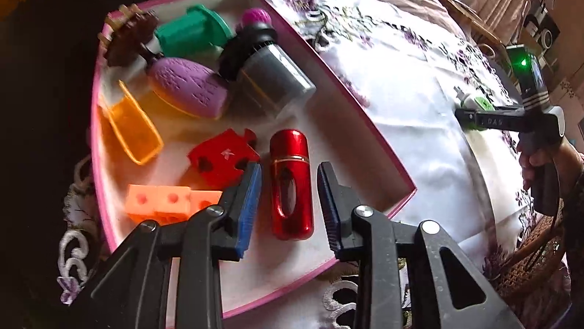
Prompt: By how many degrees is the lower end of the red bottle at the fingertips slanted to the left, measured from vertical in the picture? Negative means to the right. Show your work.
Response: Ends: lower (294,240); upper (288,129)
Result: -3

